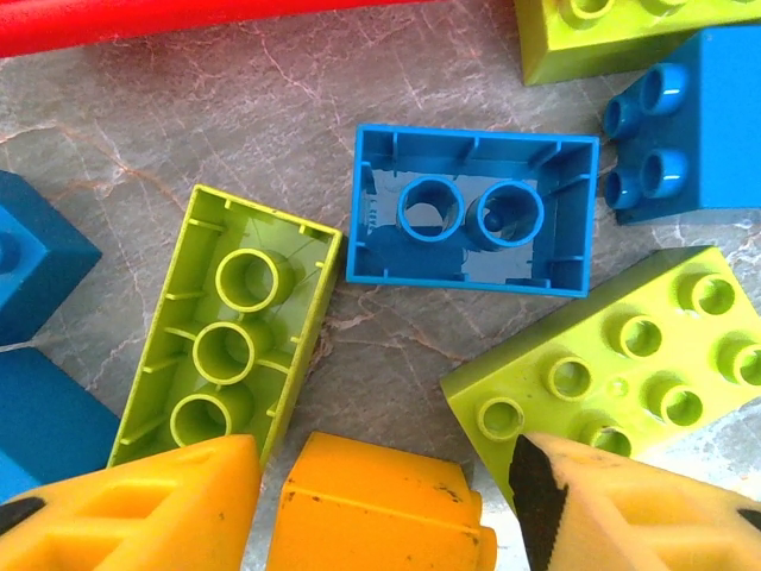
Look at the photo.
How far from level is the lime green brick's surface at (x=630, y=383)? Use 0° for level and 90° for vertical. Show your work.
Normal (right, down, forward): x=-0.04, y=0.02, z=-1.00
Up: x=-0.03, y=0.03, z=-1.00
Result: 1 deg

